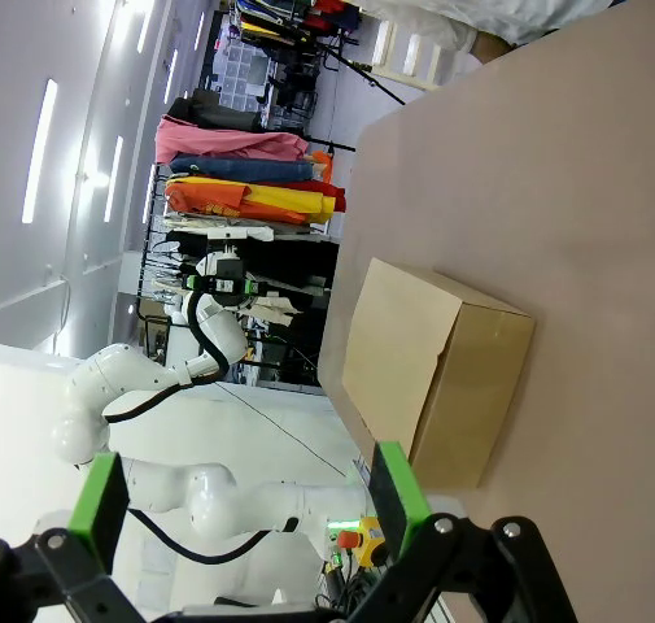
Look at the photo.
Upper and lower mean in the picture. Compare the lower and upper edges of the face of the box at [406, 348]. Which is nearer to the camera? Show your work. Normal (right, down, forward): (-0.96, -0.14, -0.25)
Result: the lower edge
